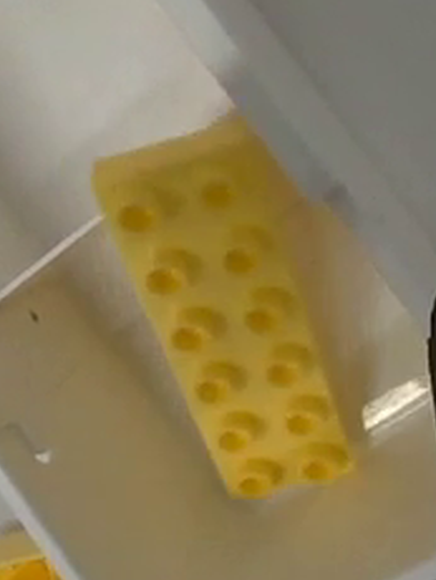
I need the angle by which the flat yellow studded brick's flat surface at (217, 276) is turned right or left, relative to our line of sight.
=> Left by 1 degree
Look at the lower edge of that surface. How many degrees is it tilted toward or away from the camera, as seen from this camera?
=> Away from the camera by 21 degrees
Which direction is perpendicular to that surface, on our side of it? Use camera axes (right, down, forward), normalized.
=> (-0.02, 0.37, -0.93)
